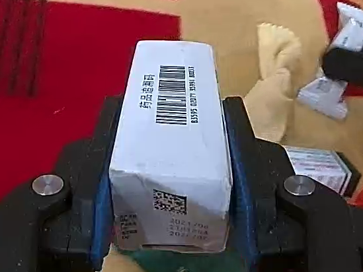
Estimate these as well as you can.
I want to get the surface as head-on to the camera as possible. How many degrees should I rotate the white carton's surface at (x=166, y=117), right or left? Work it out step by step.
Normal (right, down, forward): [0.02, -0.73, -0.68]
Result: 0°.

